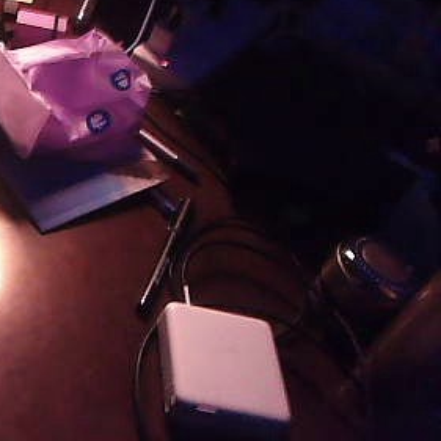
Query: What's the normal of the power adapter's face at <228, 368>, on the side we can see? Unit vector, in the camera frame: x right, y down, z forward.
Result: [0.38, -0.63, -0.68]
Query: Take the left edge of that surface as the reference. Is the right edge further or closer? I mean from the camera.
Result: Further.
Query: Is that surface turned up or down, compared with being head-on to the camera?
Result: Up.
